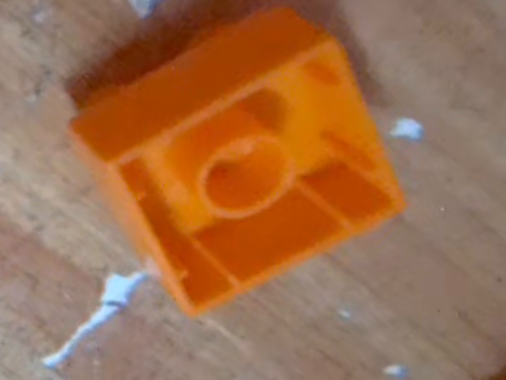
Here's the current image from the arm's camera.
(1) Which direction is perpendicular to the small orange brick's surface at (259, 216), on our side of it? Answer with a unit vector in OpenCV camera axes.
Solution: x=0.55, y=0.54, z=-0.64
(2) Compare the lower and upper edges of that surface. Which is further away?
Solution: The lower edge.
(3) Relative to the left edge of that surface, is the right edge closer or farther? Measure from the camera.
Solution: Farther.
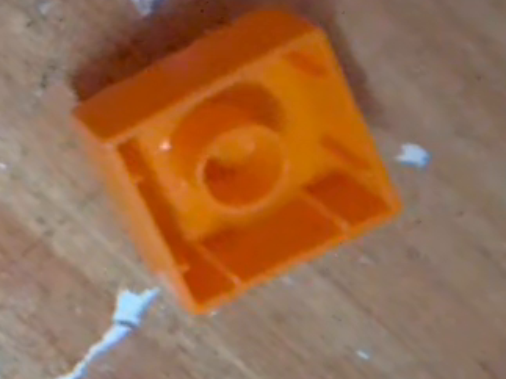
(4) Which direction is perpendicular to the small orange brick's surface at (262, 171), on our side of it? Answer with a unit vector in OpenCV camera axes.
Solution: x=0.51, y=0.44, z=-0.74
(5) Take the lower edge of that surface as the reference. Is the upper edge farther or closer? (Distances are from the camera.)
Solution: Closer.
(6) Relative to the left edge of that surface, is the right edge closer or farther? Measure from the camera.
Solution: Farther.
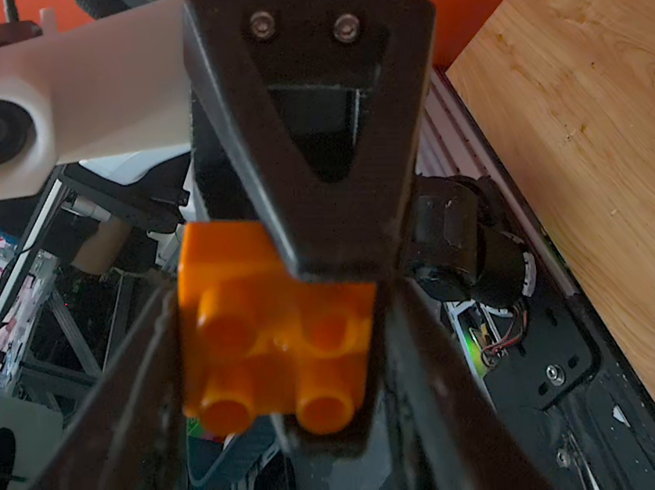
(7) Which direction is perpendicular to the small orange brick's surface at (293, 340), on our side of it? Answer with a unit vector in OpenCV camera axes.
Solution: x=0.11, y=0.42, z=-0.90
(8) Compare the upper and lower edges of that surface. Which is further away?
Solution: The lower edge.
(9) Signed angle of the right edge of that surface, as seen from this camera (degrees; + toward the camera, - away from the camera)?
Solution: -3
